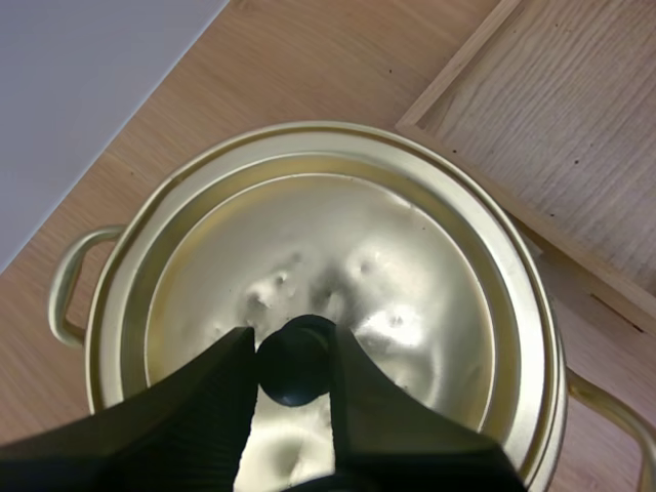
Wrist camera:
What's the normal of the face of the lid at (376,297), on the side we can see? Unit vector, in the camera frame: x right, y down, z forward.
x=-0.14, y=-0.10, z=-0.98

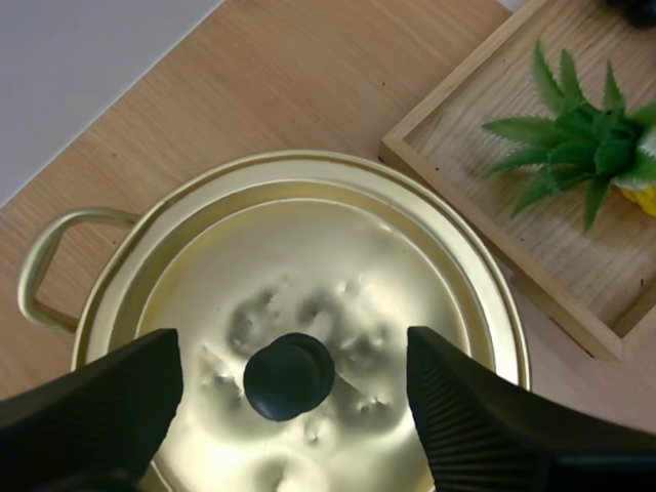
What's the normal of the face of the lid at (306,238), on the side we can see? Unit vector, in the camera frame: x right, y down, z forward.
x=-0.06, y=-0.19, z=-0.98

